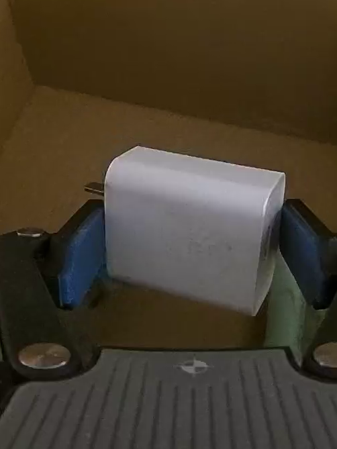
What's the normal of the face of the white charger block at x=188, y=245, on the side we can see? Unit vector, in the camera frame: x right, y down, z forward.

[-0.33, 0.43, -0.84]

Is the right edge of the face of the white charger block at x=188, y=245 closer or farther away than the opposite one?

closer

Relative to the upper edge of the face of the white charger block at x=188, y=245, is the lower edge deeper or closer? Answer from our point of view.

deeper

